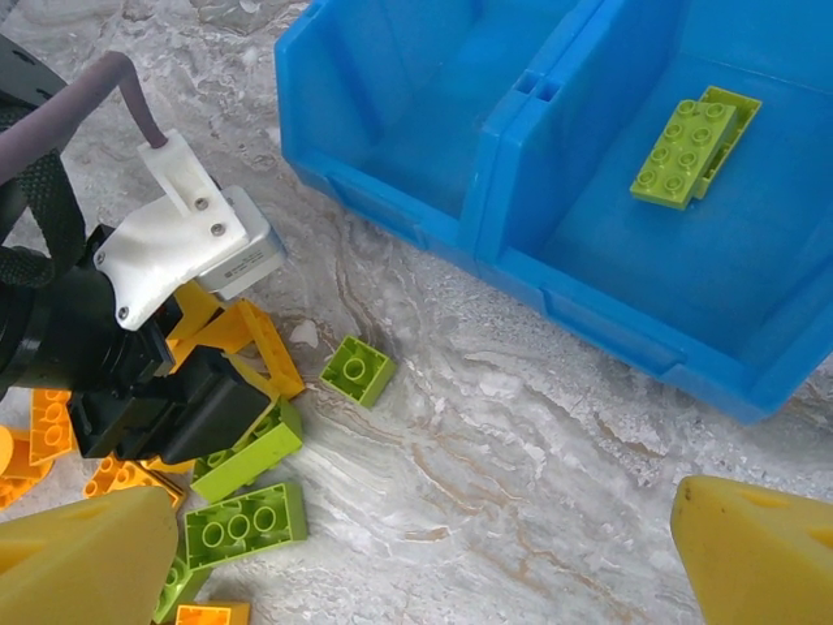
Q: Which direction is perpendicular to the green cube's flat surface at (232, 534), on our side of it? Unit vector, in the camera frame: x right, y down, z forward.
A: x=-0.18, y=-0.40, z=-0.90
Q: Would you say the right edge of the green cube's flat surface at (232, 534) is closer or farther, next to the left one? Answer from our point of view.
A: closer
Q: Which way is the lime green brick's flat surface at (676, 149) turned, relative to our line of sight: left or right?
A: left
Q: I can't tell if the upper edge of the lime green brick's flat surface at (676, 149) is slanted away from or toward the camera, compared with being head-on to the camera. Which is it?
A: away
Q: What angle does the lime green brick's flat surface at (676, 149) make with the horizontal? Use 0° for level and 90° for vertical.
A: 18°
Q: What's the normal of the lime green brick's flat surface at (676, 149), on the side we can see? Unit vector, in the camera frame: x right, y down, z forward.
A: x=-0.52, y=-0.36, z=-0.77
